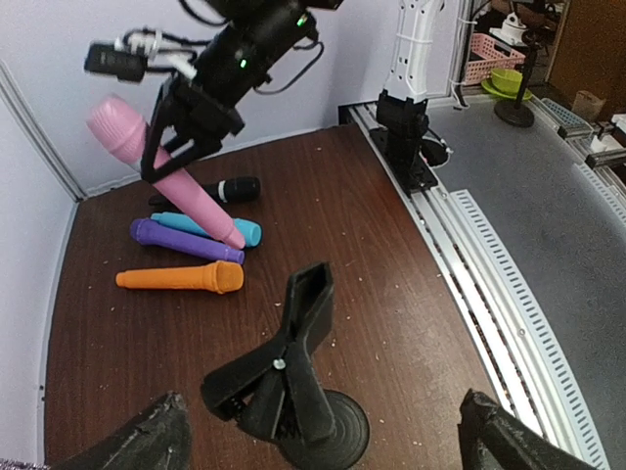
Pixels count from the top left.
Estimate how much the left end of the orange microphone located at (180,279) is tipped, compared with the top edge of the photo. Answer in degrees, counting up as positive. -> -2
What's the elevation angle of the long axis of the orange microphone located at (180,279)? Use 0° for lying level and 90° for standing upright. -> 5 deg
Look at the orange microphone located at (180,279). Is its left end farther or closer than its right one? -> farther
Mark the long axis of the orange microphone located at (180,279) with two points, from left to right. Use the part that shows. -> (115,281) and (244,276)
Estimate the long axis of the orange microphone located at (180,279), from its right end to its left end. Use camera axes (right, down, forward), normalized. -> [-0.98, 0.08, 0.18]
